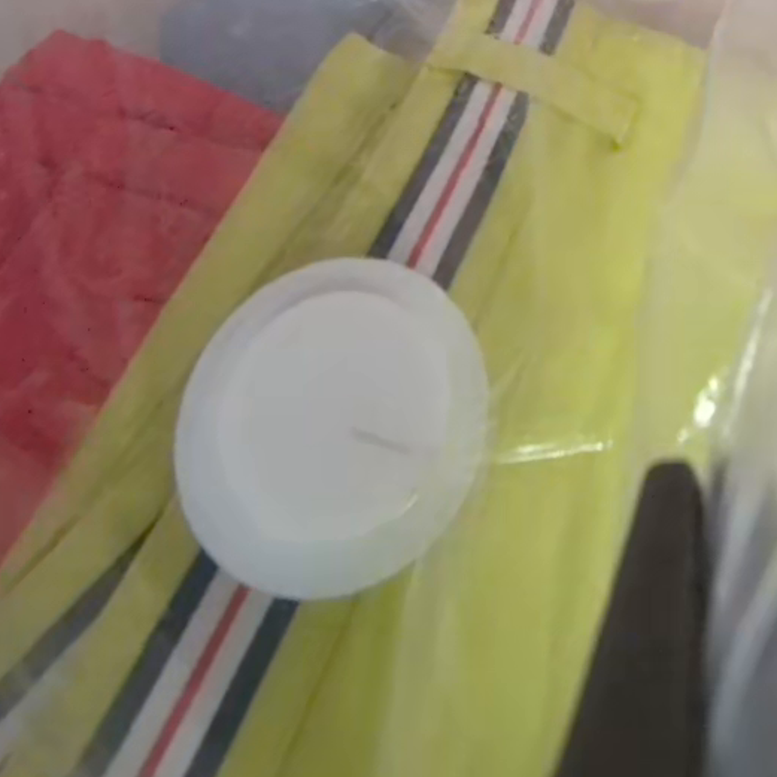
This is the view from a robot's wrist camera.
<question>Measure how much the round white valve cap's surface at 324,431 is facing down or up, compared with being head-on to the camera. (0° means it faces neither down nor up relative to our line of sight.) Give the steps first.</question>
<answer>Normal (right, down, forward): x=0.02, y=-0.22, z=-0.97
Result: Up by 11 degrees.</answer>
